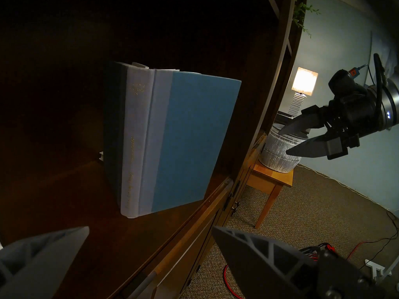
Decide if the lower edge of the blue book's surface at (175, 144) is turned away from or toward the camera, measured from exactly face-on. Away from the camera
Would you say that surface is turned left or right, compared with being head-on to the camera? Right
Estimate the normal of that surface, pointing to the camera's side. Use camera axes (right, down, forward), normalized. [0.61, 0.45, -0.65]
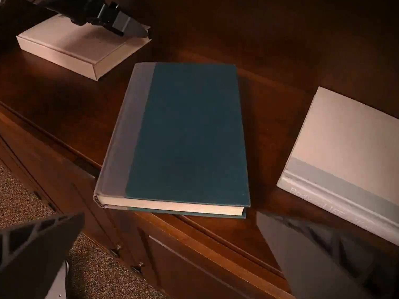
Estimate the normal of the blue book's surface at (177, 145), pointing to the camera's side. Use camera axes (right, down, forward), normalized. [0.04, -0.62, -0.78]
